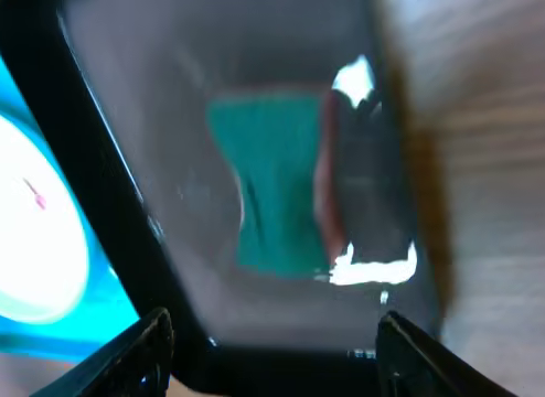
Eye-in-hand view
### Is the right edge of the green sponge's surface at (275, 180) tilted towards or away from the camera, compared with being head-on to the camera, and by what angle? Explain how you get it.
Normal (right, down, forward): [-0.37, 0.41, -0.83]
Result: Towards the camera by 23°

